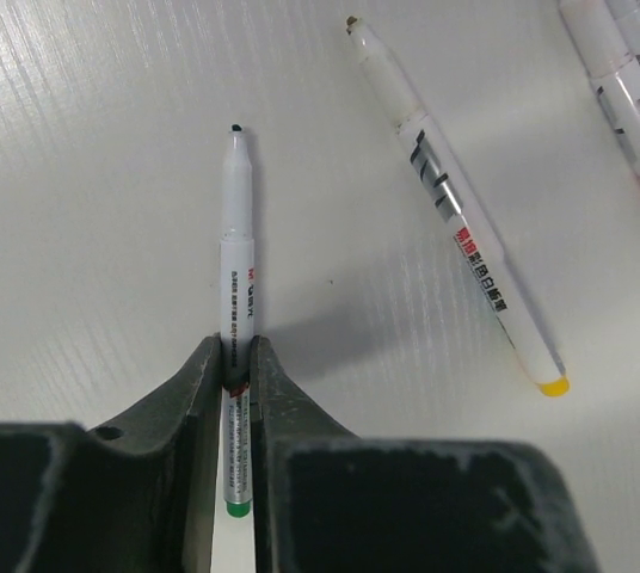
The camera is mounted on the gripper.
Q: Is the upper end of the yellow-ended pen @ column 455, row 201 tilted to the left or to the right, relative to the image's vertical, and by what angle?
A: Left by 29°
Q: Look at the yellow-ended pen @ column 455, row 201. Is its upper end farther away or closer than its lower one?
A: Closer
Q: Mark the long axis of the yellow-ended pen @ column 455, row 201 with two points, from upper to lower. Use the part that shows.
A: column 351, row 14 and column 561, row 395
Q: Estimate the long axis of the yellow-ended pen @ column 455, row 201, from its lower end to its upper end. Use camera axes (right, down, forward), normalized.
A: [-0.53, -0.78, -0.33]
